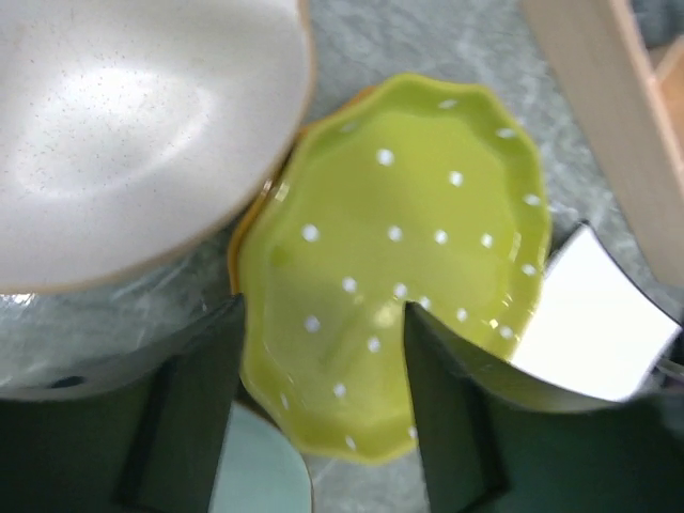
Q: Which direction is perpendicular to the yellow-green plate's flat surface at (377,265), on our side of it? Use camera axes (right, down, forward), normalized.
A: [0.50, 0.21, -0.84]
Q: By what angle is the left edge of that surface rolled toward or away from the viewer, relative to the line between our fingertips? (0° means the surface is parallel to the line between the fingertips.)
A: Toward by 30 deg
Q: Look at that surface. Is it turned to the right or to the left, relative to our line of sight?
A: Right
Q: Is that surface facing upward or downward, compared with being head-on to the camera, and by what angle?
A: Down by 16 deg
